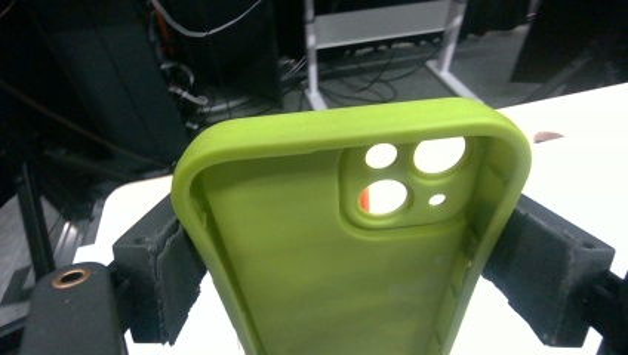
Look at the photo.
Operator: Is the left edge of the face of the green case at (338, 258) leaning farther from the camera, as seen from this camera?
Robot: No.
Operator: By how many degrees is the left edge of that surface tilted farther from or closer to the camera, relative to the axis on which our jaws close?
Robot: Closer by 5 degrees.
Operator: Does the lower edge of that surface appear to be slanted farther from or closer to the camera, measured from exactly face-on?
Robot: Farther.
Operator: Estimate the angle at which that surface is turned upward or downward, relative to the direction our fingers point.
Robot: Down by 14 degrees.
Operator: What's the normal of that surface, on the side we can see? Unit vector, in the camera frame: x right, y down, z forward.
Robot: x=0.09, y=0.52, z=-0.85
